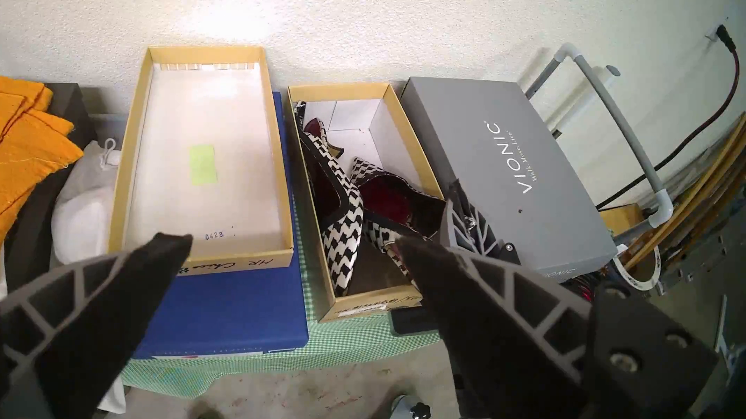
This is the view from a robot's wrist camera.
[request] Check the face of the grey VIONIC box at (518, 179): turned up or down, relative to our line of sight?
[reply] Up.
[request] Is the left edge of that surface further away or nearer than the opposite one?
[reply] Nearer.
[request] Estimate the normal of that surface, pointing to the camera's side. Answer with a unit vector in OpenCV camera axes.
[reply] [0.27, -0.49, -0.83]
